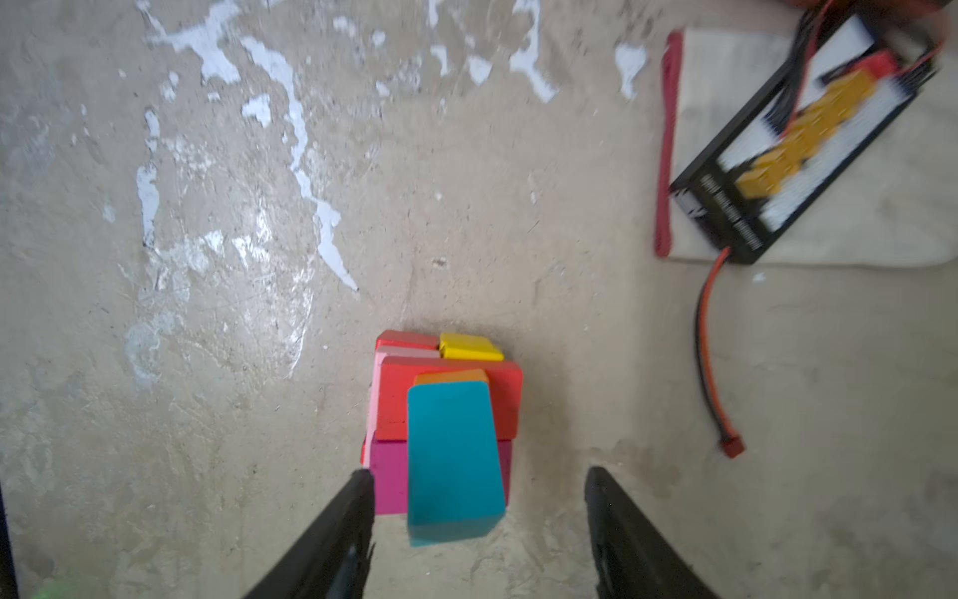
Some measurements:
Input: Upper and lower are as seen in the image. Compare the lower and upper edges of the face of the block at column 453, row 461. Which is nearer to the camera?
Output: Lower.
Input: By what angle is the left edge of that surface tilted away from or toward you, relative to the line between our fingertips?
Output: Toward by 8 degrees.
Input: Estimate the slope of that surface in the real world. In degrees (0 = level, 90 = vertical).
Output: 38 degrees.
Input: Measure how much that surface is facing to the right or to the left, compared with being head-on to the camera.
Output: Right by 5 degrees.
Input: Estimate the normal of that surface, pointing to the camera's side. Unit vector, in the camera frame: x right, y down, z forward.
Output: (0.15, -0.54, -0.83)
